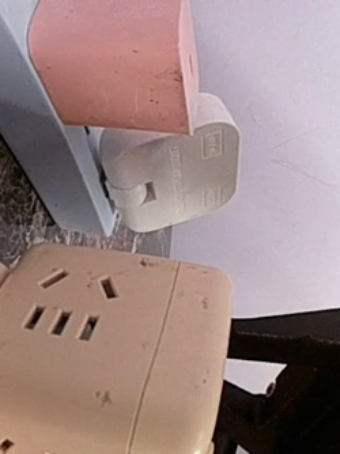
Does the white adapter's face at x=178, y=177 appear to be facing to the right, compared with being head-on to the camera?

yep

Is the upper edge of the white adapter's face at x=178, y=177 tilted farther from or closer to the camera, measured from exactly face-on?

closer

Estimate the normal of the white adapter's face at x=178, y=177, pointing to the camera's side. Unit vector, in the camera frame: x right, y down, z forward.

[0.28, 0.83, -0.49]

